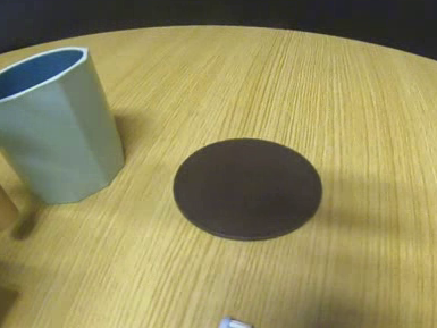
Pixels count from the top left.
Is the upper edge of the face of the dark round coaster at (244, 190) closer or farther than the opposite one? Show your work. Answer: Normal (right, down, forward): x=-0.05, y=-0.73, z=-0.68
Result: Farther.
